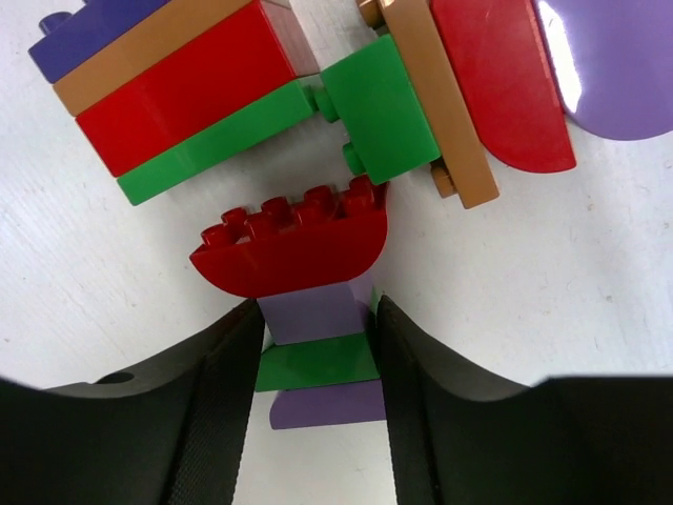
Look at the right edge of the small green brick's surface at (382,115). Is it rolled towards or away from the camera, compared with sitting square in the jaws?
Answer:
Towards the camera
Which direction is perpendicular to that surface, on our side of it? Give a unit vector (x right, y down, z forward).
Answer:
[-0.18, 0.43, -0.88]
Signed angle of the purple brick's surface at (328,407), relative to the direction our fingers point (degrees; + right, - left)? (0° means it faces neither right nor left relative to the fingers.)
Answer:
-15
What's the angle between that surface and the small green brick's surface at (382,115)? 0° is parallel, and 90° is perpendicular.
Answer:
17 degrees
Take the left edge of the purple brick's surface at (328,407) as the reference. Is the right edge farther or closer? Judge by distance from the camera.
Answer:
Closer
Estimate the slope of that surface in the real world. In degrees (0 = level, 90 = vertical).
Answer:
17 degrees
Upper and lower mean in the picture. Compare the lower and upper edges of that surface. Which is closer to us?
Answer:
The upper edge
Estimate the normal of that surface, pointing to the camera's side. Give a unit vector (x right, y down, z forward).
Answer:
[-0.21, 0.16, -0.97]
